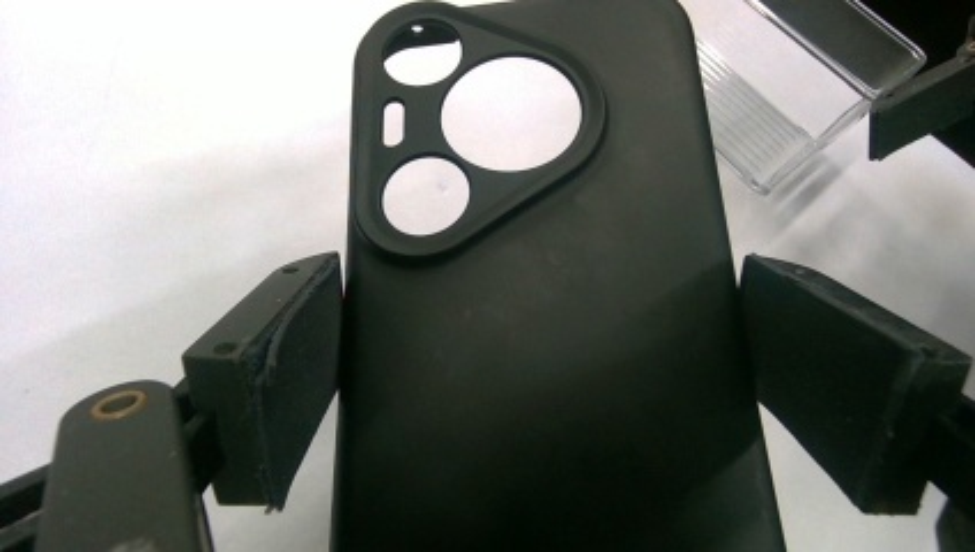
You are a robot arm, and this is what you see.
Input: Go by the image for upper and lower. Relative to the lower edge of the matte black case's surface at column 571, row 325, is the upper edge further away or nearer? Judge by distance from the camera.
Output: further away
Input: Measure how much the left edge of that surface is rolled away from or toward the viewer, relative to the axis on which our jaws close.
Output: 3° away
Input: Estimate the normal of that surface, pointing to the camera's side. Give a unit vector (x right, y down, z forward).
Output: x=-0.05, y=-0.25, z=-0.97
